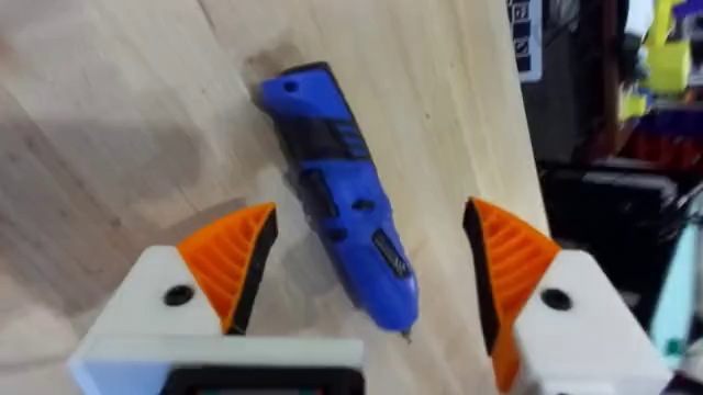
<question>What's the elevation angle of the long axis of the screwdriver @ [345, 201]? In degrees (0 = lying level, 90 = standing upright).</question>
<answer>6°</answer>
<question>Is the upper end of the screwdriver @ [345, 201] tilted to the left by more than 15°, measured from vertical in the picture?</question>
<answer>Yes</answer>
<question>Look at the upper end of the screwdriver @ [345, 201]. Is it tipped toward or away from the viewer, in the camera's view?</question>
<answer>Toward the viewer</answer>
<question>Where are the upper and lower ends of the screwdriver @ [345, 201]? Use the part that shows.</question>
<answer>[289, 69] and [402, 335]</answer>
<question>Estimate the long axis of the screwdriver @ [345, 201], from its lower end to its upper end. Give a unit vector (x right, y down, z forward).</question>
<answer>x=-0.36, y=-0.87, z=-0.35</answer>
